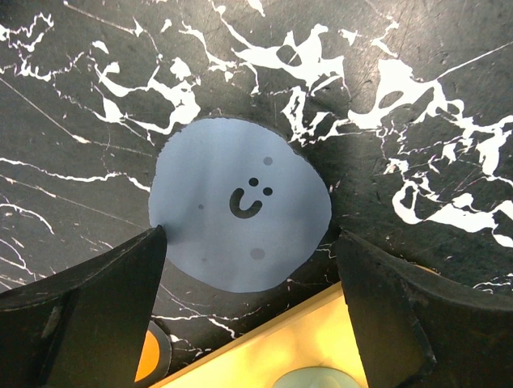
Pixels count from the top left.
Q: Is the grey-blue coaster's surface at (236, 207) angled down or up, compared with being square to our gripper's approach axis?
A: Up.
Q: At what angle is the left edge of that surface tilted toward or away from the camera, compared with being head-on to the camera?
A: Away by 6 degrees.
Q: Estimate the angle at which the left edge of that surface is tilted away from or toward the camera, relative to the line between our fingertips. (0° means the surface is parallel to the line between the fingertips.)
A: Away by 2 degrees.
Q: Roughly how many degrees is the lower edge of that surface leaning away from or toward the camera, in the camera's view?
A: Away by 27 degrees.
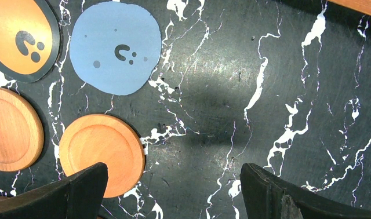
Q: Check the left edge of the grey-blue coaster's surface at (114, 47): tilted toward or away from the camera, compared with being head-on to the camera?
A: Away.
